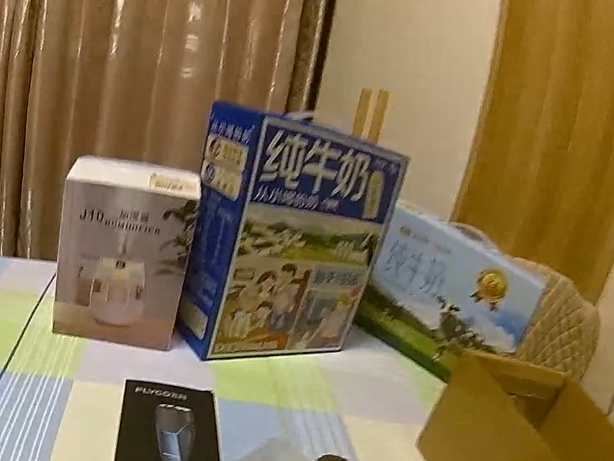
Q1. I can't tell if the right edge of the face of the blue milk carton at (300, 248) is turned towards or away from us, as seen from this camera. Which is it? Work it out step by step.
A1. Normal (right, down, forward): [0.60, 0.35, -0.72]
Result: Away.

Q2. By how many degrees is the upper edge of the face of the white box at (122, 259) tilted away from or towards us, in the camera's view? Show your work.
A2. Normal (right, down, forward): [0.25, 0.30, -0.92]
Result: 21 degrees towards.

